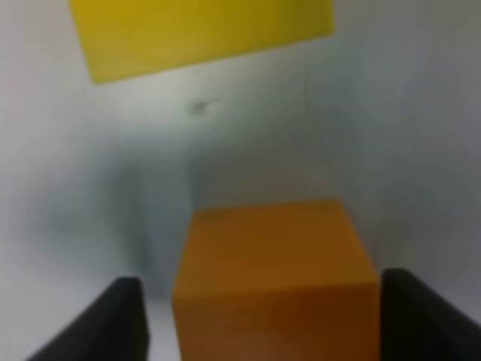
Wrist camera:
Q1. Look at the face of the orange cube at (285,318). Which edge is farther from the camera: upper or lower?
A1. Lower

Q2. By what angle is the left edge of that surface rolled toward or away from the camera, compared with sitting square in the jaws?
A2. 1° away

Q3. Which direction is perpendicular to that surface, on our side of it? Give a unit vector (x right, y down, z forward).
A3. x=0.01, y=0.31, z=-0.95

